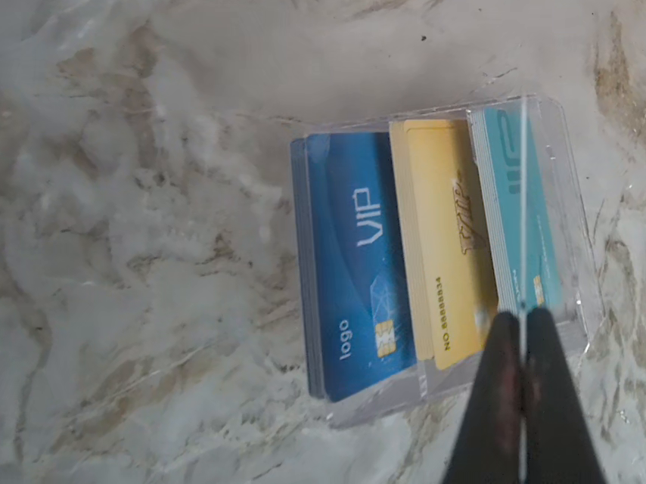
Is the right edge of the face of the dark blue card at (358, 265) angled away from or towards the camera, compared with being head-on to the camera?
Away.
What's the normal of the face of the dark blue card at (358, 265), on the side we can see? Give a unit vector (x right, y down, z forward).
(0.46, -0.06, -0.89)
